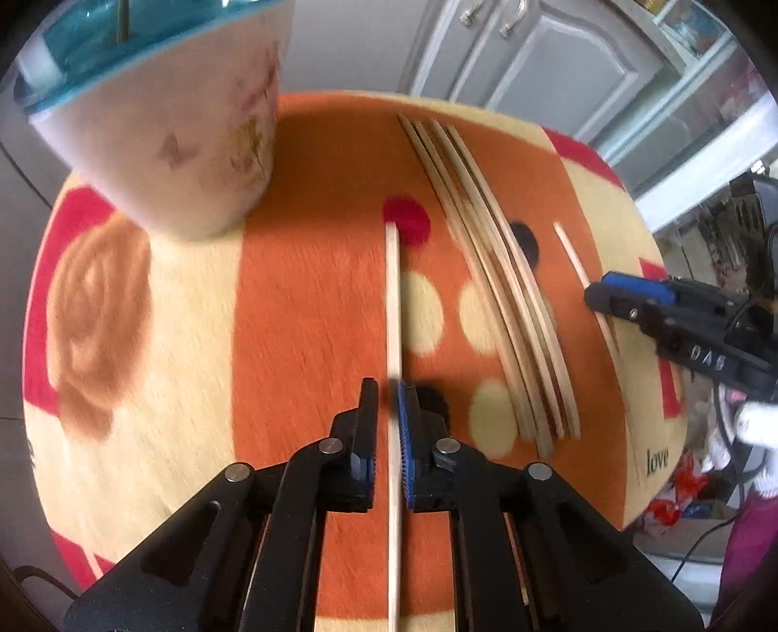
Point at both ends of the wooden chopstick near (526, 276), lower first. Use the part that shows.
(577, 437) and (446, 126)
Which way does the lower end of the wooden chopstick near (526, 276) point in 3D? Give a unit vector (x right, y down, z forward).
(0.30, 0.93, -0.20)
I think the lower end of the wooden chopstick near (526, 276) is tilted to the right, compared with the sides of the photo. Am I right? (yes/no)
yes
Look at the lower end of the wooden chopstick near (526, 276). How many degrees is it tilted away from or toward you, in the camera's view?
13° toward me
